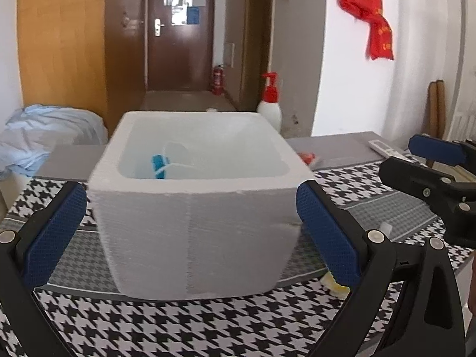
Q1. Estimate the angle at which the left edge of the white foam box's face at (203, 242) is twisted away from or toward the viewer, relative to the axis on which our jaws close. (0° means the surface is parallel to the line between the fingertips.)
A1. 3 degrees toward

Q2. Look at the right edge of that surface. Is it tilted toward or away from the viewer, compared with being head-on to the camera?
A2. away

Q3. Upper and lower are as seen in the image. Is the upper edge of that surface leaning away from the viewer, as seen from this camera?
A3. no

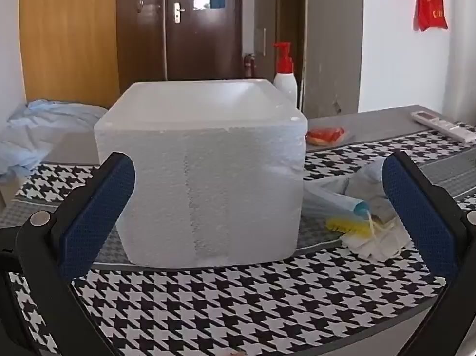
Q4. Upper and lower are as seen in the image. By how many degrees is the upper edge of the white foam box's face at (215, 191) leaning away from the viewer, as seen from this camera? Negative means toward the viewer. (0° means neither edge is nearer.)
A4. -34

